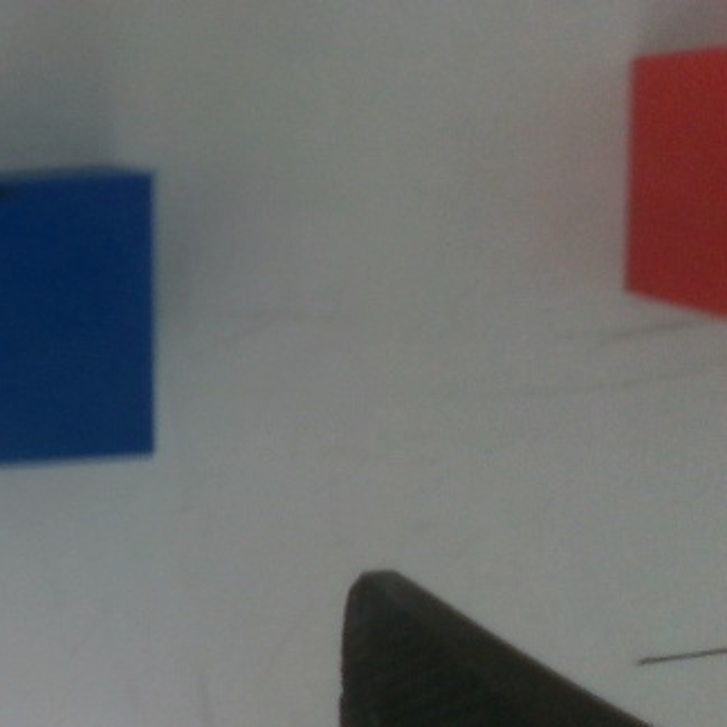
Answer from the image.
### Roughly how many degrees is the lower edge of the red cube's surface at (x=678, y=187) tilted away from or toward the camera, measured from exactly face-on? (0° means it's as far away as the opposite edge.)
5° away

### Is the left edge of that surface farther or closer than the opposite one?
farther

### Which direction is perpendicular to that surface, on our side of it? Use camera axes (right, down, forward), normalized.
x=-0.95, y=0.08, z=-0.30

